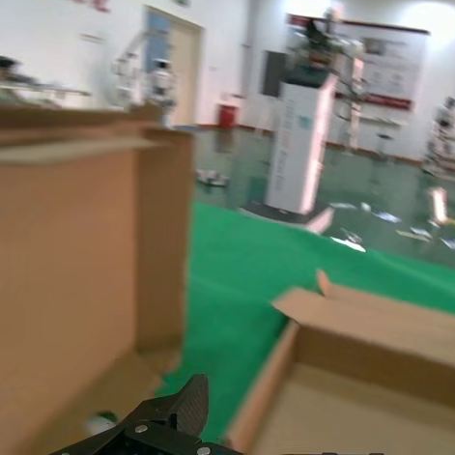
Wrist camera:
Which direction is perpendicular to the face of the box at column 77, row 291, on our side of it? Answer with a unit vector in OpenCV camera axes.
[0.90, 0.20, -0.39]
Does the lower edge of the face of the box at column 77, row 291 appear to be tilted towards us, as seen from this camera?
no
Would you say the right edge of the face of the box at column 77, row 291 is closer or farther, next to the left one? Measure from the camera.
farther
